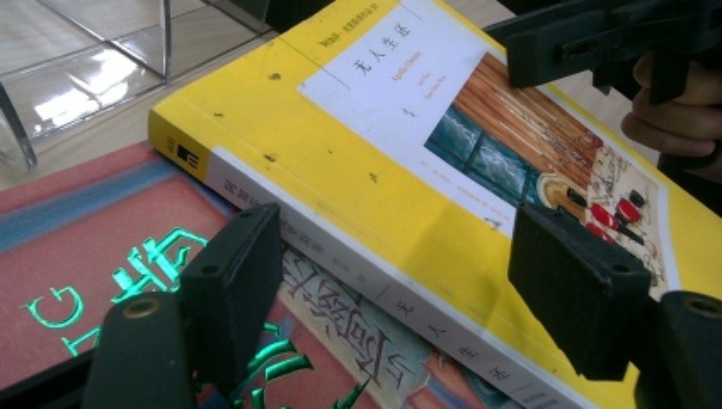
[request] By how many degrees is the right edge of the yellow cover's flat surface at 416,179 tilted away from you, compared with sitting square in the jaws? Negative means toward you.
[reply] 21
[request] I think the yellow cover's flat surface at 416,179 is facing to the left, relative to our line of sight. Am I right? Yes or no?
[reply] no
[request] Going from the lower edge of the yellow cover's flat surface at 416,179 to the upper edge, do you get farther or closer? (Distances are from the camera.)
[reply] farther
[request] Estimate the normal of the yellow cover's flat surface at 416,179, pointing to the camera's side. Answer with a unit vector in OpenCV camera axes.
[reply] (0.36, -0.51, -0.78)
